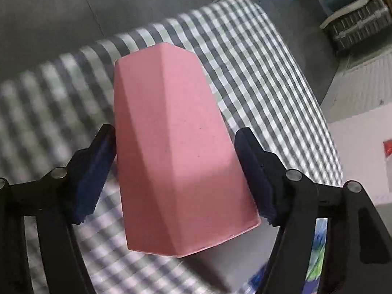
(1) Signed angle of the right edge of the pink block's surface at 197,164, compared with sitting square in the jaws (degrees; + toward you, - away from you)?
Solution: -17
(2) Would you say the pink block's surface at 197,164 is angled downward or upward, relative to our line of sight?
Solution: Up.
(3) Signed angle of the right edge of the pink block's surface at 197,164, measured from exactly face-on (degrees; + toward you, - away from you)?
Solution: -23
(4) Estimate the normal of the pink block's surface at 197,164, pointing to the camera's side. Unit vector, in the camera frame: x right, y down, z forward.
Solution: [0.37, -0.40, -0.84]
